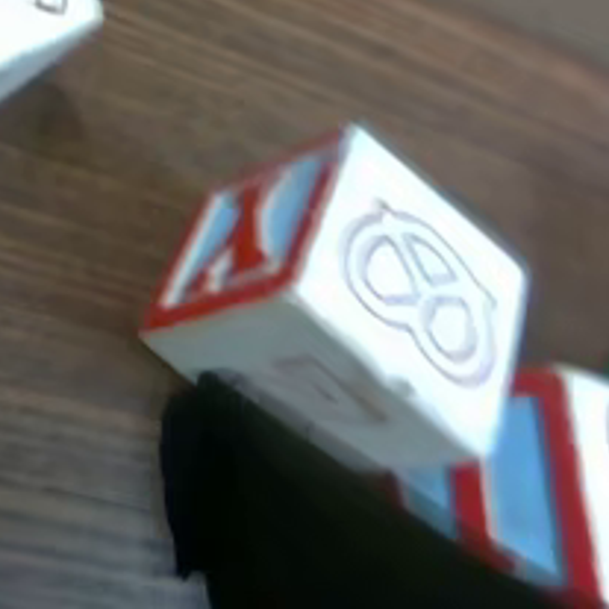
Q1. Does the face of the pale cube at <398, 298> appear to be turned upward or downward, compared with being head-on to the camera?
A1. up

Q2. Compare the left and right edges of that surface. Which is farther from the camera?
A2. right

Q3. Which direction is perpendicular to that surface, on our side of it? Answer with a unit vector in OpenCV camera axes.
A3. (0.68, -0.20, -0.71)

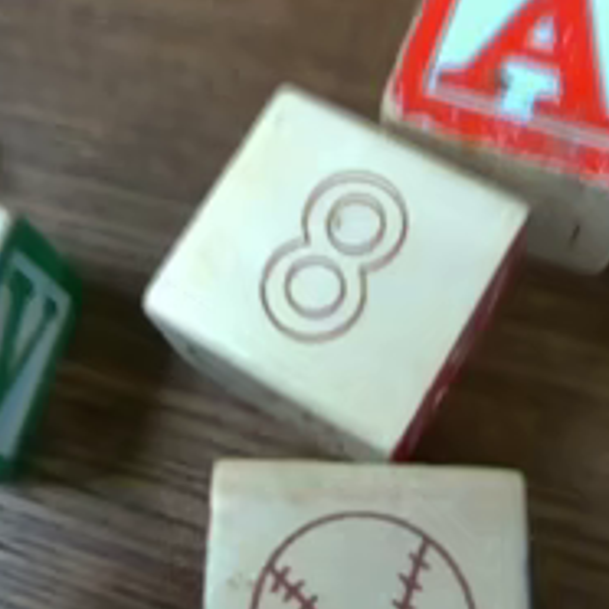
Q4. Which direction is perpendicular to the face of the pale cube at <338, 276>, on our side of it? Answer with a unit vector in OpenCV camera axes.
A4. (-0.10, -0.22, -0.97)

